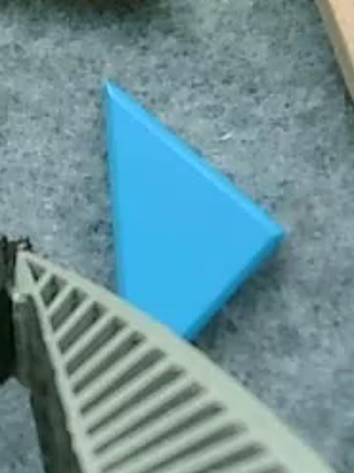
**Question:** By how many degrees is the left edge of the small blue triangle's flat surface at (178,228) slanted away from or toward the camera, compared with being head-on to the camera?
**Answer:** 2° away from the camera.

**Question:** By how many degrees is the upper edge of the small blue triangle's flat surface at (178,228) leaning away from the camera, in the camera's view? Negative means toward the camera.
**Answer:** 0

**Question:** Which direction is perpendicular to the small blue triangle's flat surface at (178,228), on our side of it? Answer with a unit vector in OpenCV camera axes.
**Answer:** [-0.04, 0.00, -1.00]

